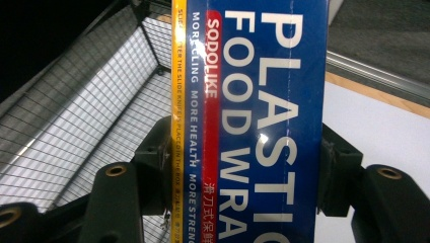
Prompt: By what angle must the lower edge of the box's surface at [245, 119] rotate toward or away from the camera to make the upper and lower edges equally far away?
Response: turn it 3° toward the camera

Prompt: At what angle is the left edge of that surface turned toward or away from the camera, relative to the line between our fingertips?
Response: 2° away

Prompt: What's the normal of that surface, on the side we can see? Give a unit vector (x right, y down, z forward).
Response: [-0.03, 0.05, -1.00]

